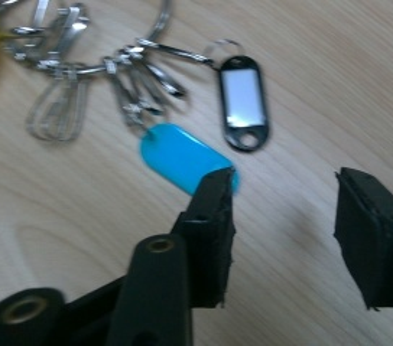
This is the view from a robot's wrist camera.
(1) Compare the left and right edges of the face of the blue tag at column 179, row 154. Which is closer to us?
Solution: the right edge
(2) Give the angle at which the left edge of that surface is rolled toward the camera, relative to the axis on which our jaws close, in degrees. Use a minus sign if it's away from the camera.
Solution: 1
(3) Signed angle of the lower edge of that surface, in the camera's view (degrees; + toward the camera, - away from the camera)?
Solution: 17
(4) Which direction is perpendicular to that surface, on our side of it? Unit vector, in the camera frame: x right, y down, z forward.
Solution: x=-0.16, y=-0.24, z=-0.96
